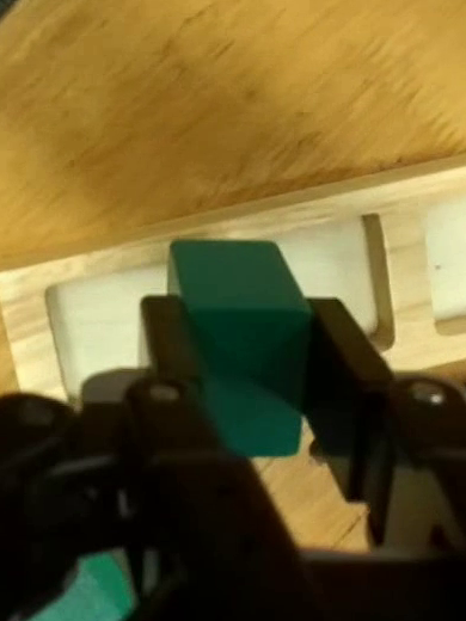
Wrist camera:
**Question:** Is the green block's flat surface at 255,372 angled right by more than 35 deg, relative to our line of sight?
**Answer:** No.

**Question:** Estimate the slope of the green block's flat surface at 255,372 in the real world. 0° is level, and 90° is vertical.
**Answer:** 4 deg.

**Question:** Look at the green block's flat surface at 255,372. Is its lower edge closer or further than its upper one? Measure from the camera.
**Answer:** Further.

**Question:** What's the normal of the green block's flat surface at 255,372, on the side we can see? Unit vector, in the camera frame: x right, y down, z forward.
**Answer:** x=0.20, y=0.25, z=-0.95

